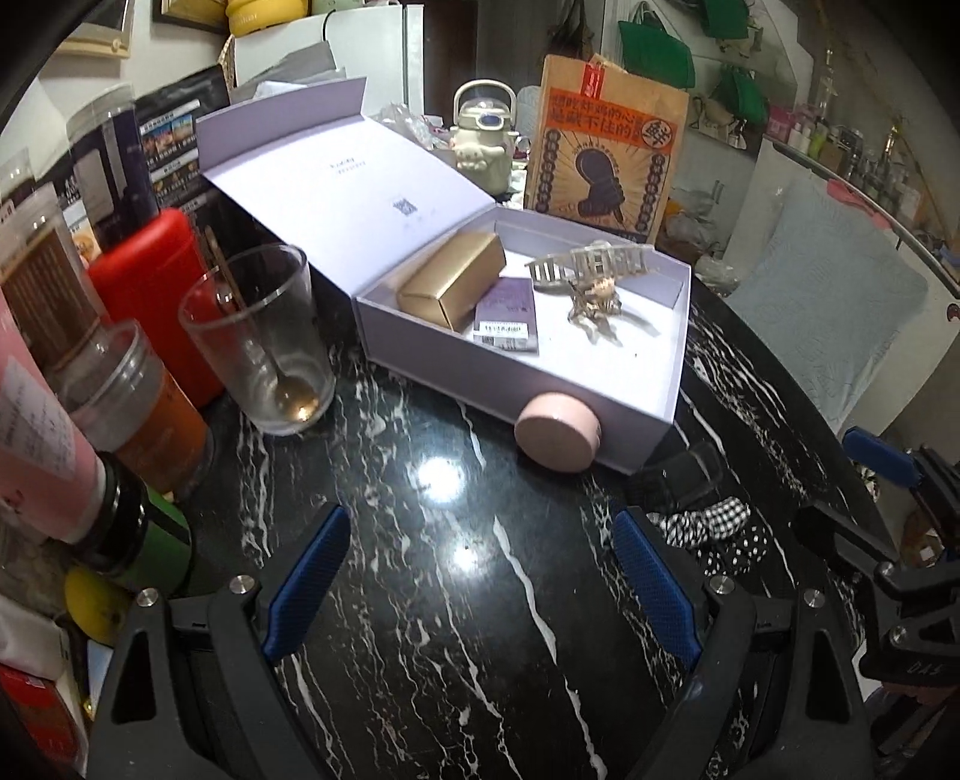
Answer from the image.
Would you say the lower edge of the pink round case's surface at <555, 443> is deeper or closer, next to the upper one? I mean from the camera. deeper
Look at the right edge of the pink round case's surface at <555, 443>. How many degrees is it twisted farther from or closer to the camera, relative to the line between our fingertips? 28° closer
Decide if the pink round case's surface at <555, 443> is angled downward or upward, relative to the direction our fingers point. down
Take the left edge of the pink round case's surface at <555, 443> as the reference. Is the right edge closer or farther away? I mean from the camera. closer
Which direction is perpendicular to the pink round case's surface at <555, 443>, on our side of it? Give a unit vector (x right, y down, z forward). x=-0.47, y=0.65, z=-0.60
